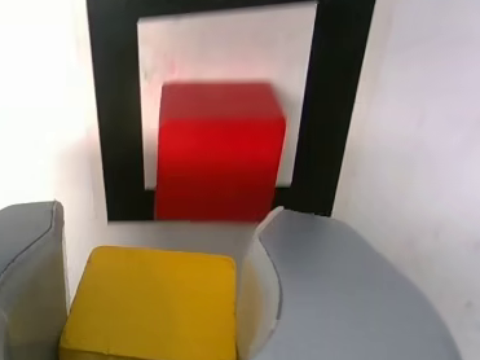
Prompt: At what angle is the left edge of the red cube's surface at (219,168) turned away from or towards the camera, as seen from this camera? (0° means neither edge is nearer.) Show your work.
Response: Normal (right, down, forward): [0.07, 0.43, -0.90]
Result: 2° towards

